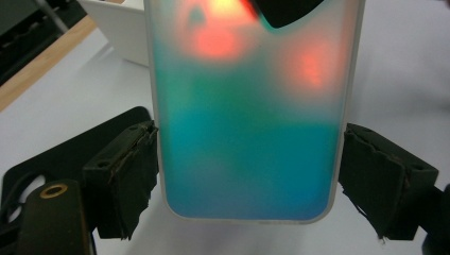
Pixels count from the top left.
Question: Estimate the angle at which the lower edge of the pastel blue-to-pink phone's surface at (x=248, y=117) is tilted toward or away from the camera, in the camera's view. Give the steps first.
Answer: Normal (right, down, forward): [-0.07, 0.23, -0.97]
Result: 11° away from the camera

